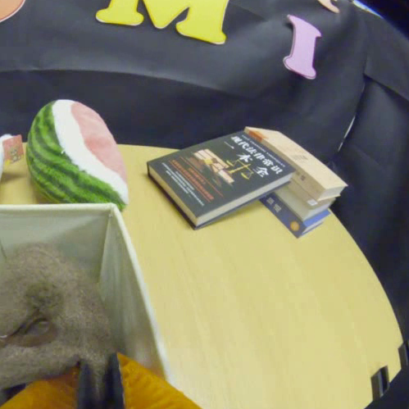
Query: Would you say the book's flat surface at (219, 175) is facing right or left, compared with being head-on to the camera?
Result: Right.
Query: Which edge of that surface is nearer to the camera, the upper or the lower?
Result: Lower.
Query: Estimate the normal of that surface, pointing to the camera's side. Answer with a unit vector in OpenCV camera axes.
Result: x=0.12, y=-0.61, z=-0.78
